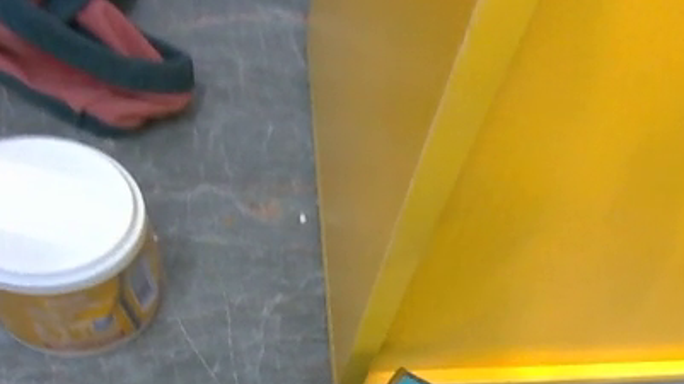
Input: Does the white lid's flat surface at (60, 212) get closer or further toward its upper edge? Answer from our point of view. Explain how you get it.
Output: Normal (right, down, forward): (0.12, -0.54, -0.84)
Result: Further
